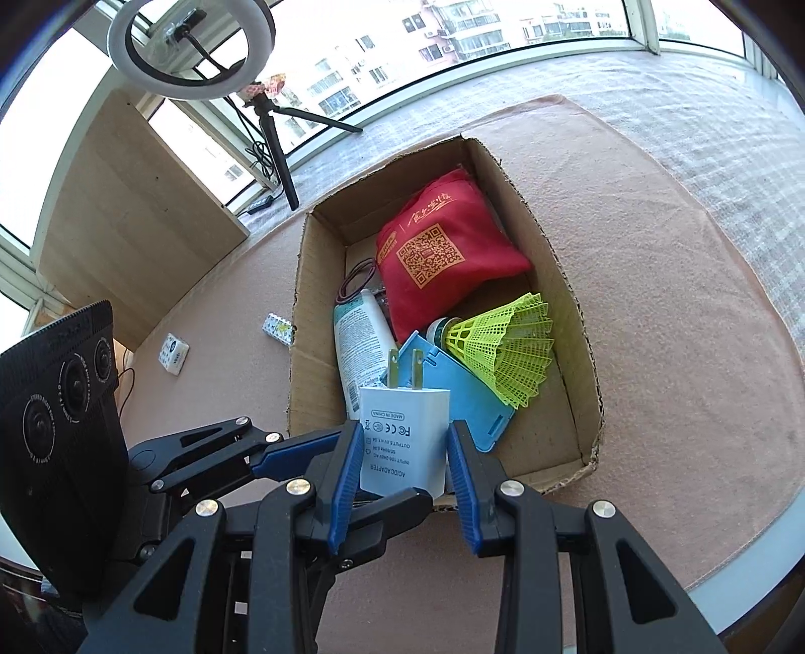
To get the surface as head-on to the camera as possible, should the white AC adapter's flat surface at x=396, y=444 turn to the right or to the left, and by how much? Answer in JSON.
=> {"turn": "right", "degrees": 30}
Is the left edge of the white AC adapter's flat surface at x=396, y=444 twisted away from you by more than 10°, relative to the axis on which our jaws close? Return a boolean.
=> true
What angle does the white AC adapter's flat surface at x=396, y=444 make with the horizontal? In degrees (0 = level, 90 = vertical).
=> 18°
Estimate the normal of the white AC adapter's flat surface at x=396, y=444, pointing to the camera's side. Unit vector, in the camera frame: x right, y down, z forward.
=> x=-0.48, y=-0.11, z=-0.87
